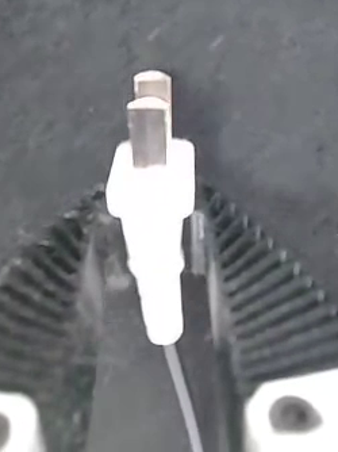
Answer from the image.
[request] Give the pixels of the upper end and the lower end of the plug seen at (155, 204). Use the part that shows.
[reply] (148, 71) and (162, 346)
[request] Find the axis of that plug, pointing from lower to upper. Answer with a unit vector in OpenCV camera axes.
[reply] (-0.04, -0.87, -0.49)
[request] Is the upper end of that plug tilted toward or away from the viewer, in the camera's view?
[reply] Toward.
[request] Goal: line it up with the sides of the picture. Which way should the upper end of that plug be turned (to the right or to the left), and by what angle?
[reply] Turn it right by 3 degrees.
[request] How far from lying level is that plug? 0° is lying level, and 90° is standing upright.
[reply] 3 degrees.
